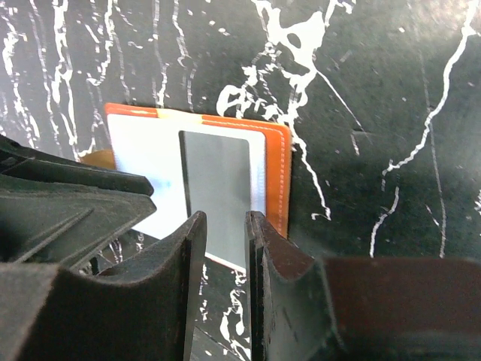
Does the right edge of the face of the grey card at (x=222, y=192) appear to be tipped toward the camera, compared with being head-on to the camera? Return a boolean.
true
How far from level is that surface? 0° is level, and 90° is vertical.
1 deg
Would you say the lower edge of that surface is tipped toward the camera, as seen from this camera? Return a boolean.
false
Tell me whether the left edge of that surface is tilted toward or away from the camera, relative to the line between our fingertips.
away
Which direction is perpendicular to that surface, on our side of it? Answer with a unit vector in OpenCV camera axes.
[-0.57, 0.32, -0.76]
